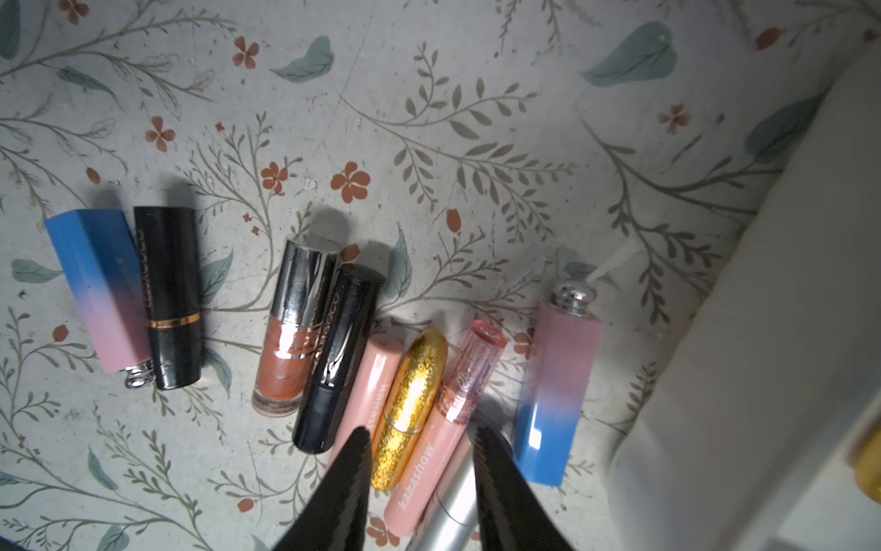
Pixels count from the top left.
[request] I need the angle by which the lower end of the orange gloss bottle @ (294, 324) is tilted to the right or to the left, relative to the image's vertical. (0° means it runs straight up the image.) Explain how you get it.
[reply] Ends: lower (270, 414); upper (316, 243)
Result: 15° left
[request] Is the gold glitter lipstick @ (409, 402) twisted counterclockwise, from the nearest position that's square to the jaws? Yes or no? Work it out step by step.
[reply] Ends: upper (435, 329); lower (377, 490)
Axis, lower to upper (right, down, forward): x=0.34, y=-0.92, z=-0.19
Fingers: x=-0.03, y=-0.46, z=0.89
Result: No
